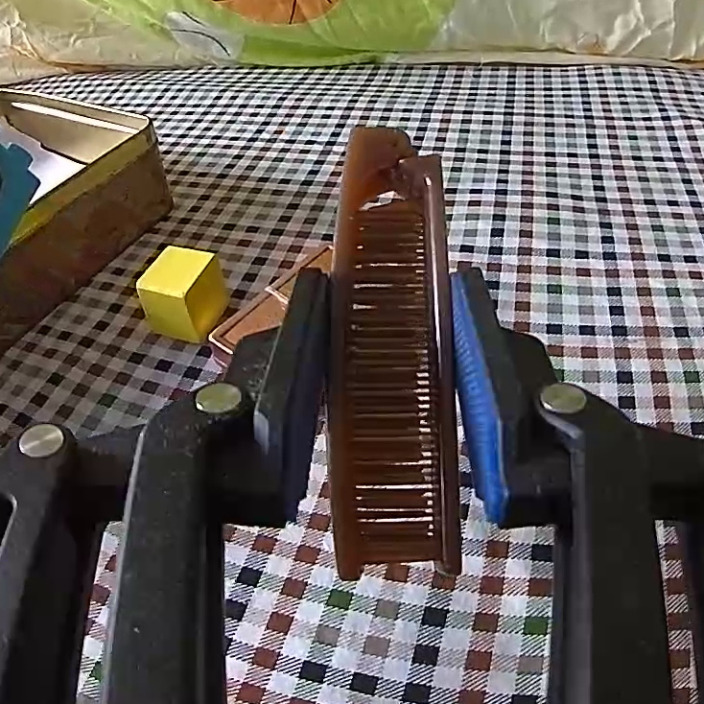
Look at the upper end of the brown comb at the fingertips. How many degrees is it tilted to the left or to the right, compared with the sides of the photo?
2 degrees left.
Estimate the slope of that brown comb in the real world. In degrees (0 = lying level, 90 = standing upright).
26 degrees.
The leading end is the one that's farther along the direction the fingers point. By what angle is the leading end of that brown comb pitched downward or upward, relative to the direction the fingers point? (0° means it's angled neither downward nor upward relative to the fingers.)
38 degrees up.
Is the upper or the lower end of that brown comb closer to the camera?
Lower.
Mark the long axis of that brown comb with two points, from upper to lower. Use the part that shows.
(389, 127) and (401, 579)
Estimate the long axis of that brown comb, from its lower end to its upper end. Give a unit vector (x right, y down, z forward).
(0.01, -0.96, 0.27)
